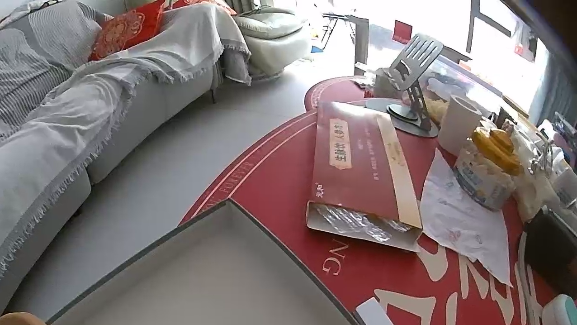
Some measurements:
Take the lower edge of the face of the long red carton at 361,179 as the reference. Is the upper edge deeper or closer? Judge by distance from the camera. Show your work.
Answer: Normal (right, down, forward): x=0.02, y=-0.81, z=-0.59
Result: Deeper.
